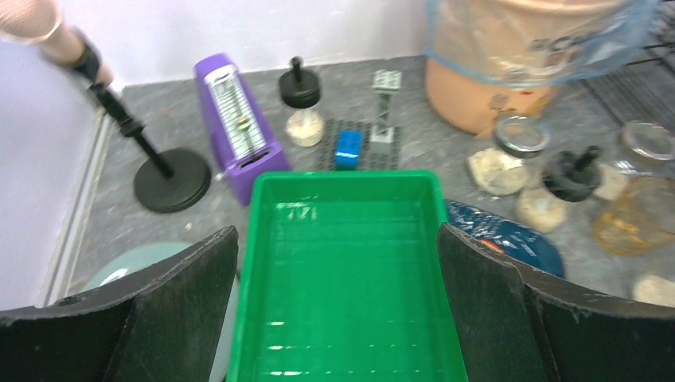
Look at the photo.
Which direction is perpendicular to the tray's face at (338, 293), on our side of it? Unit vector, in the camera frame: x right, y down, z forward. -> [-0.02, -0.54, -0.84]
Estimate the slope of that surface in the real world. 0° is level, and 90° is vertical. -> 1°.
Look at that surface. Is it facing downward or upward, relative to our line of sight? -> Upward.
